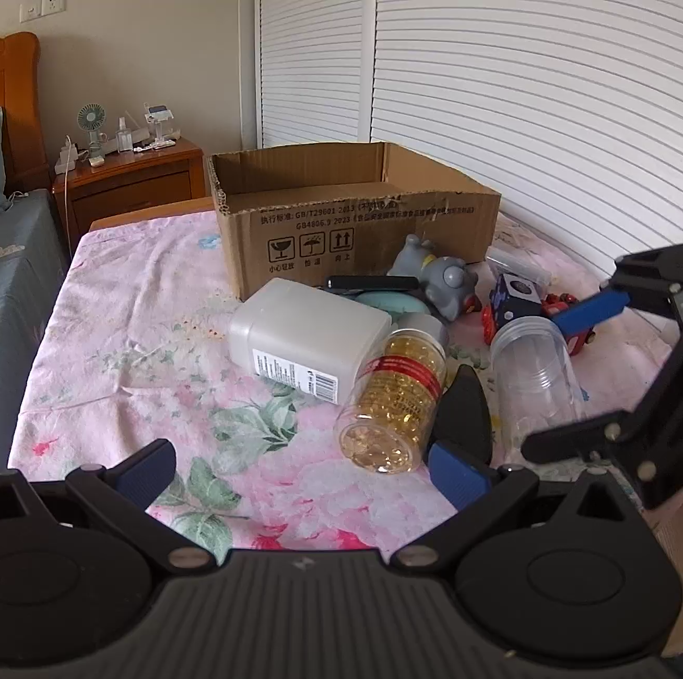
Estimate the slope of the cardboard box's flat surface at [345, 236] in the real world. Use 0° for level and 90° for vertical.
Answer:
89°
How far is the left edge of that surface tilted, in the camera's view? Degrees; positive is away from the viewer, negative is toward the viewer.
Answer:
-24
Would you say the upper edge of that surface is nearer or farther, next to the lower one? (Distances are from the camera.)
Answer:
nearer
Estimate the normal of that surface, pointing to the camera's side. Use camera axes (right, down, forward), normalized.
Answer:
x=0.36, y=0.62, z=-0.70
